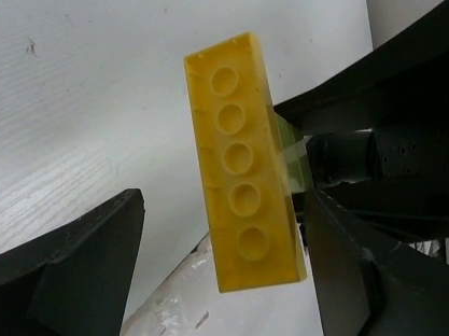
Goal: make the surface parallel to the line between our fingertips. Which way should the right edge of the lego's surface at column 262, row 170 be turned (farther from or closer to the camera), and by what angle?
turn it 23 degrees farther from the camera

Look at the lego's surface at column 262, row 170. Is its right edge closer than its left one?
yes

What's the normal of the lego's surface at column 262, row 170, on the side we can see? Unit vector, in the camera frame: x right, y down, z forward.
(-0.43, -0.13, -0.89)

